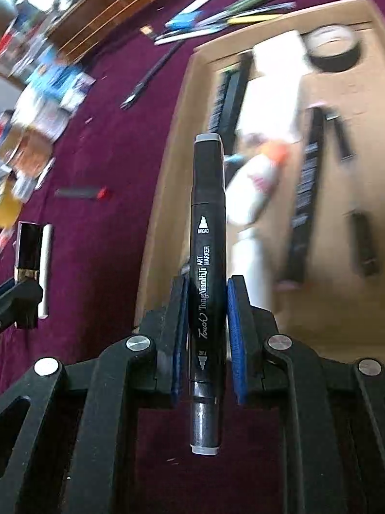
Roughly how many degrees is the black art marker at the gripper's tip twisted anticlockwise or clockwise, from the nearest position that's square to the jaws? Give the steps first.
Ends: upper 208,133; lower 207,454
Axis, lower to upper (right, down, forward): (0.01, -0.99, 0.15)
Fingers: (0.03, -0.40, 0.92)
Result: 0°

